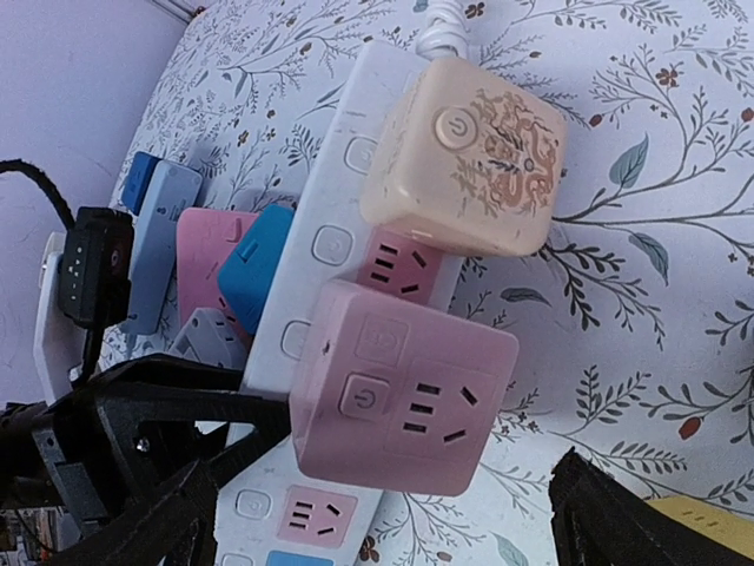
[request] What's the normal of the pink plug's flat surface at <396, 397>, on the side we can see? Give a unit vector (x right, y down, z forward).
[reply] x=0.22, y=0.05, z=-0.97
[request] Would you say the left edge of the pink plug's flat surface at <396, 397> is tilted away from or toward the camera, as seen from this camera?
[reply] toward
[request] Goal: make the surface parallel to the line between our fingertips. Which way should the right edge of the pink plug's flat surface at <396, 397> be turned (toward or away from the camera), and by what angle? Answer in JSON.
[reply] {"turn": "toward", "degrees": 13}
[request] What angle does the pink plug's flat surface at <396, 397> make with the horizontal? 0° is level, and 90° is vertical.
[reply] 49°
